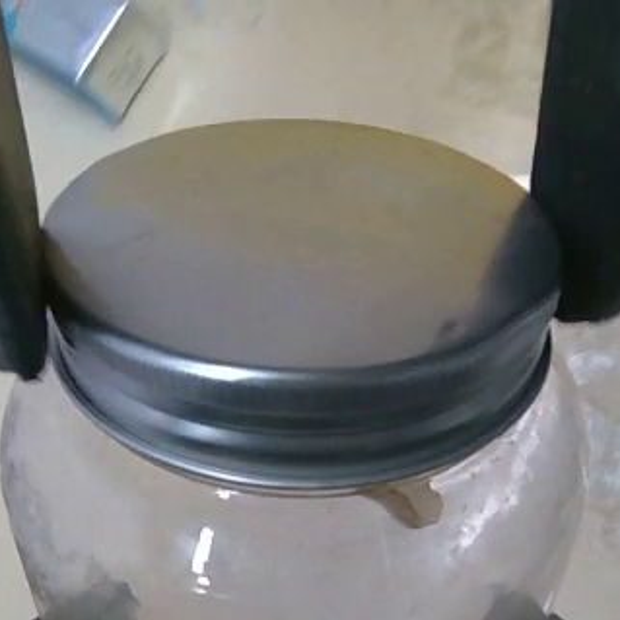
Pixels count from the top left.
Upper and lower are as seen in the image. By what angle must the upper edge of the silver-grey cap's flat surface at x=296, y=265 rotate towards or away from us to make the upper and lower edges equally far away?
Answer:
turn it 59 deg towards us
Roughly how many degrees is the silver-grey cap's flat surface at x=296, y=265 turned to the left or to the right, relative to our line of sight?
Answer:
1 deg right
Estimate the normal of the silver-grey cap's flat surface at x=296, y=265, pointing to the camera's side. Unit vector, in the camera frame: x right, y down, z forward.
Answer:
x=0.02, y=-0.83, z=-0.56
